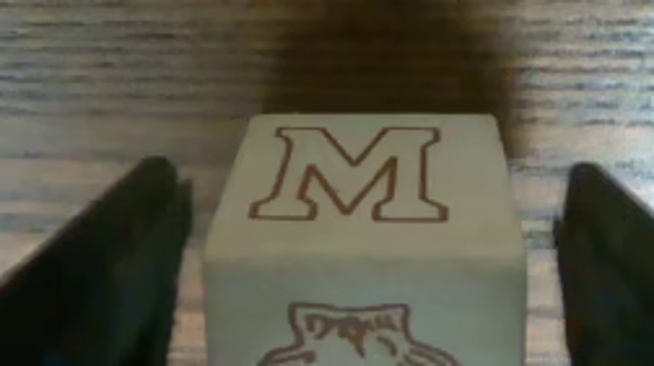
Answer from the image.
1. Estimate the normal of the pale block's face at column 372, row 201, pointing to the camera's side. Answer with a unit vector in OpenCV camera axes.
x=-0.04, y=-0.82, z=-0.58
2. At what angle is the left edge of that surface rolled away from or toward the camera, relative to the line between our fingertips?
away from the camera by 2 degrees
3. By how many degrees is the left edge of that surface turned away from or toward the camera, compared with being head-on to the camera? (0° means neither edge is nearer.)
away from the camera by 2 degrees
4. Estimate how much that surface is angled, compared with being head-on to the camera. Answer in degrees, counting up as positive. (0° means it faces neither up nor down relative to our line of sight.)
54
